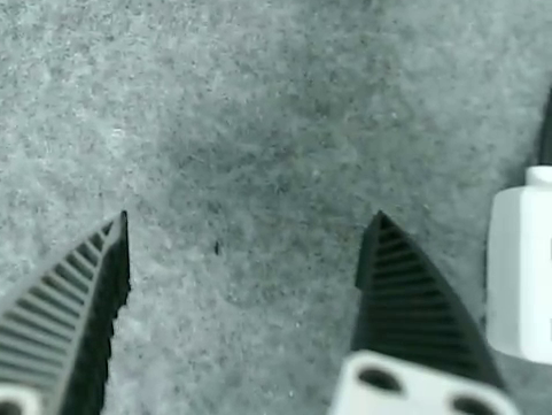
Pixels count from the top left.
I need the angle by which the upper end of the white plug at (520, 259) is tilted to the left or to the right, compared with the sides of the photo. To the right by 2°.
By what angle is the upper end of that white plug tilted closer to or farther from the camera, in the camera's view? Closer to the camera by 2°.
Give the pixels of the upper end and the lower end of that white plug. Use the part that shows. (523, 164) and (516, 358)
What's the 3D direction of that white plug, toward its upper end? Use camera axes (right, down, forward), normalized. [0.09, -1.00, 0.00]
